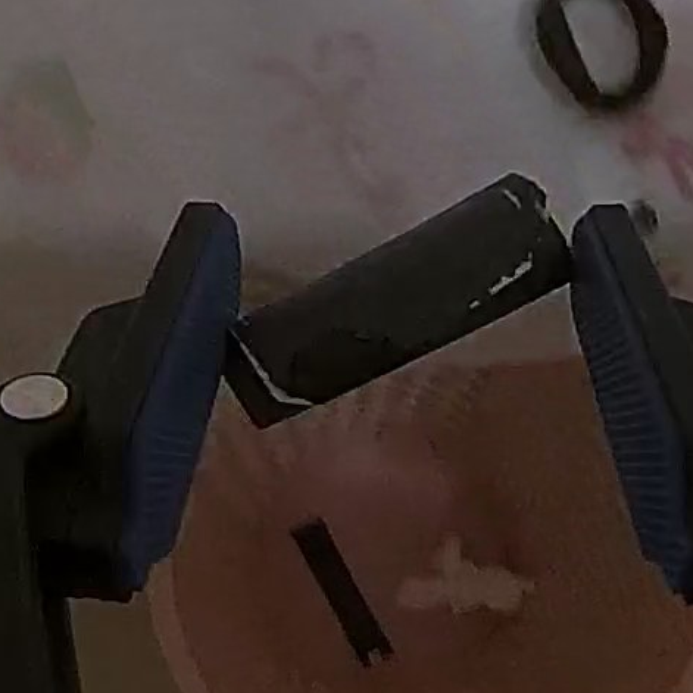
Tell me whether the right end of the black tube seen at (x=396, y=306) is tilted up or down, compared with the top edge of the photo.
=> Up.
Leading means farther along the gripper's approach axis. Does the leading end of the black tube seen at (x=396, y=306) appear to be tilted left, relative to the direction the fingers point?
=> No.
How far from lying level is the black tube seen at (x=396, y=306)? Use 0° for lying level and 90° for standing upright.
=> 8°.
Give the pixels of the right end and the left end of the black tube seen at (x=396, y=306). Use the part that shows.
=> (x=557, y=216) and (x=232, y=389)
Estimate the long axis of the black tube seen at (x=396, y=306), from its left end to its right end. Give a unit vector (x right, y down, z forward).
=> [0.88, -0.47, 0.06]
